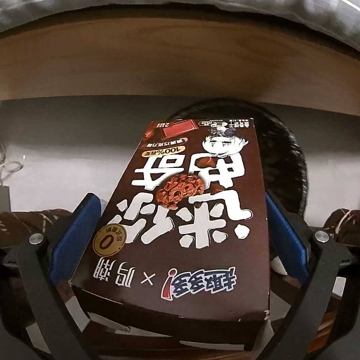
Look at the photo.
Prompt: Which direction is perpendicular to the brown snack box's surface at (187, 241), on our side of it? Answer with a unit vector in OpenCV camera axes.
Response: [-0.18, -0.71, -0.68]

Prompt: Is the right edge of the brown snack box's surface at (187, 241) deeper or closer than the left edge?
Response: closer

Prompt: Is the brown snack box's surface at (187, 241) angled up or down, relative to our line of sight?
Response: up

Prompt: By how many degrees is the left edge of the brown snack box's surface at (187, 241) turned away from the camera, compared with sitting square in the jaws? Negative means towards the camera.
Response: 11

